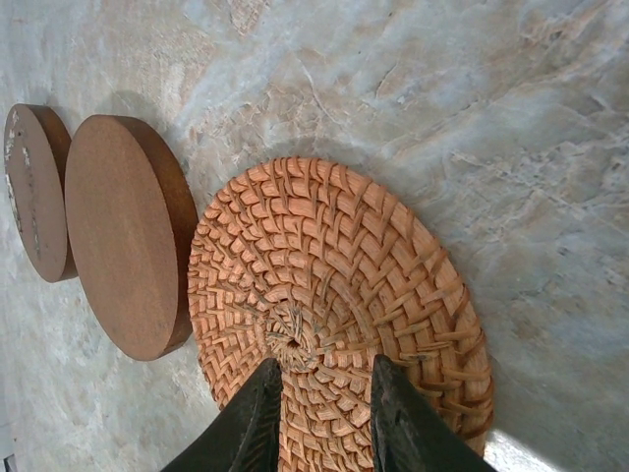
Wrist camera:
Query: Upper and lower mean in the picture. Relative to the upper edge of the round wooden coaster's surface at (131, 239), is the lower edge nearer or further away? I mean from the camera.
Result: Further away
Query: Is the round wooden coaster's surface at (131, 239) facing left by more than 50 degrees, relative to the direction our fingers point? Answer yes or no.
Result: No
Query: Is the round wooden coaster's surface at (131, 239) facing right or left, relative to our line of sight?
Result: Left
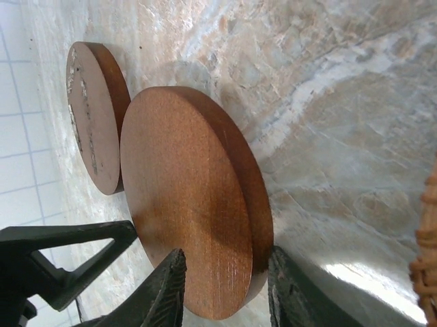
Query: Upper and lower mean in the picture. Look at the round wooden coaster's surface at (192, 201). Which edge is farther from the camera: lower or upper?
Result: Lower
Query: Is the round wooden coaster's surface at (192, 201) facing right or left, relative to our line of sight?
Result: Left
